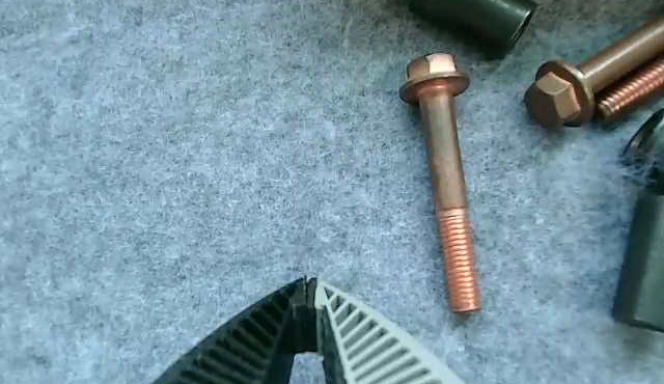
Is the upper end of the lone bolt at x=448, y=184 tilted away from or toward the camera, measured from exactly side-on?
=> away
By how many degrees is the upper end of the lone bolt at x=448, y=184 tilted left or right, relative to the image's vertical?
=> 8 deg left
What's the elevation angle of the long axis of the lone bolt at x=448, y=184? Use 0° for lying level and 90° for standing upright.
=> 3 deg
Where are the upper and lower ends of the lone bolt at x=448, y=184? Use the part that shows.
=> x=430, y=54 and x=467, y=312
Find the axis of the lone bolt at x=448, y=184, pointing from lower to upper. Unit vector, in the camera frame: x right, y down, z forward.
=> (-0.11, -0.98, 0.18)
